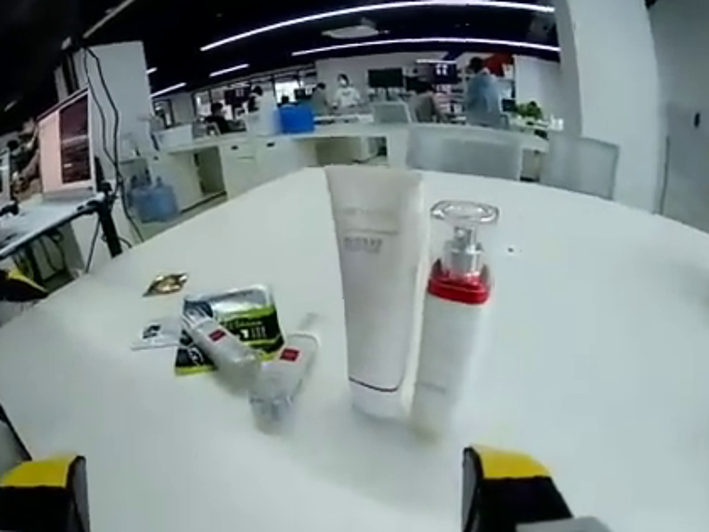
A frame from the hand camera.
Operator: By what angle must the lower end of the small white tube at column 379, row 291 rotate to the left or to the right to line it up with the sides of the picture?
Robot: turn it right by 1°
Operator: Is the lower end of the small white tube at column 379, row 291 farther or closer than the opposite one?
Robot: farther
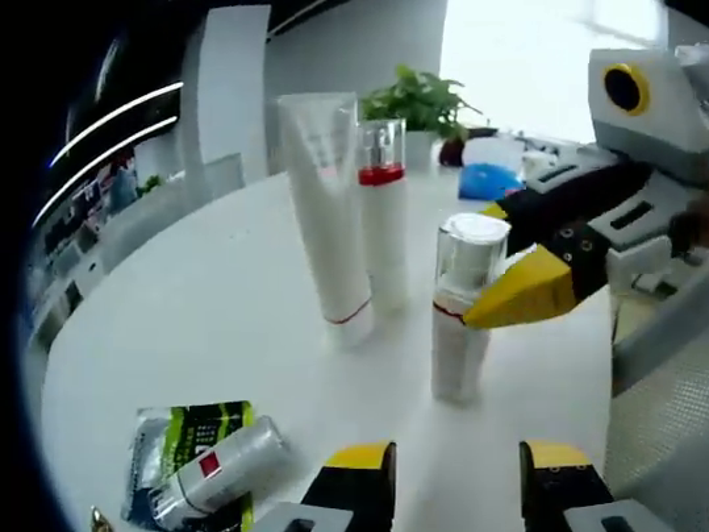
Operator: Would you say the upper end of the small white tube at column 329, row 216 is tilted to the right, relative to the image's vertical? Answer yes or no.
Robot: no
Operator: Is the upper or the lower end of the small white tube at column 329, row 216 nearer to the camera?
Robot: upper
